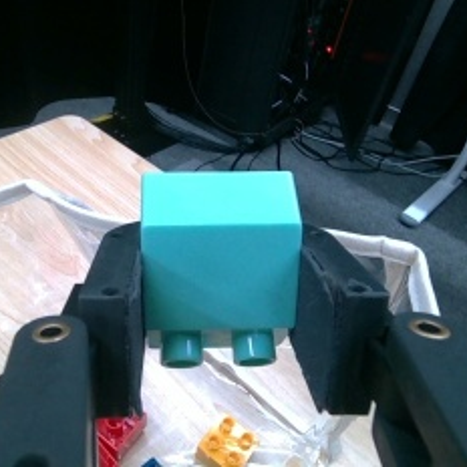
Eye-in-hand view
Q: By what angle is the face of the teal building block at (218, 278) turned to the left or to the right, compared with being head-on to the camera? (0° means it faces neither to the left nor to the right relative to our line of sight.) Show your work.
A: Normal (right, down, forward): x=0.12, y=0.22, z=-0.97
Result: 5 degrees to the right.
